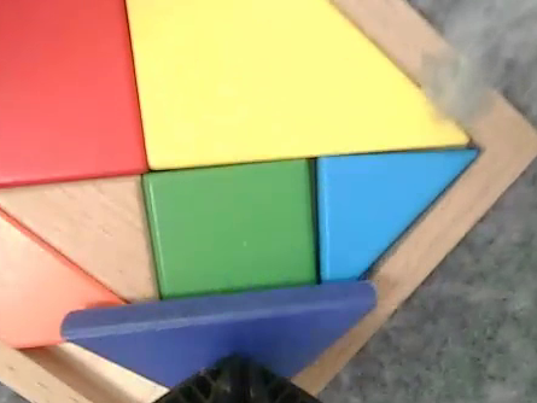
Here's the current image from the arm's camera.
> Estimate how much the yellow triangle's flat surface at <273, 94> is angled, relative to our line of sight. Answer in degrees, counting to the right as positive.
2
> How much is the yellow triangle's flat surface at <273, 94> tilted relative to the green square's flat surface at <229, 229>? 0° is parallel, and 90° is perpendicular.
1°
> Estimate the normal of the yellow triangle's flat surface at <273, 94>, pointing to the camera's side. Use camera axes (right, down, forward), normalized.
x=0.03, y=0.07, z=-1.00
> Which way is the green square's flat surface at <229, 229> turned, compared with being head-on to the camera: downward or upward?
down
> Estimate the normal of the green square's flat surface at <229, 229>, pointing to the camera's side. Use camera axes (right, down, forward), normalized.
x=0.02, y=0.09, z=-1.00
